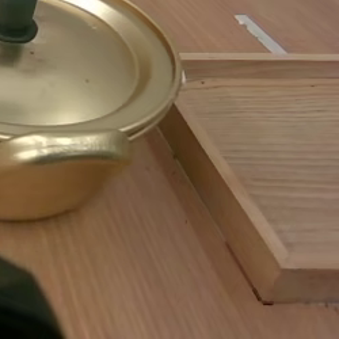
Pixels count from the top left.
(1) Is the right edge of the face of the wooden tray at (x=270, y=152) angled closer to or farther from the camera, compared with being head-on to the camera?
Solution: Farther.
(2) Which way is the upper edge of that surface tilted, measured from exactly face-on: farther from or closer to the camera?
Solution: Farther.
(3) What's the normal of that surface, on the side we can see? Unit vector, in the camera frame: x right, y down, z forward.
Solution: x=0.28, y=-0.69, z=-0.66
